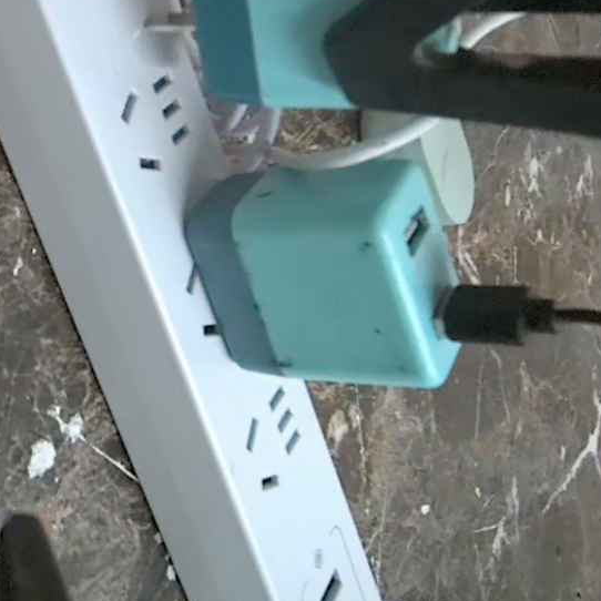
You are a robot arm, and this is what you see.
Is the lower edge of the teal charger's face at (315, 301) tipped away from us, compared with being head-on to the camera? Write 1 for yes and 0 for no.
1
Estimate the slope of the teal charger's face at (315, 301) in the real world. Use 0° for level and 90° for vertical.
88°
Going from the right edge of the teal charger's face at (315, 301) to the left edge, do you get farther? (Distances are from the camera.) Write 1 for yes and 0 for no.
1
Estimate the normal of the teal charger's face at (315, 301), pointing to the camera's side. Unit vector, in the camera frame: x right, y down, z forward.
[-0.37, 0.56, -0.74]
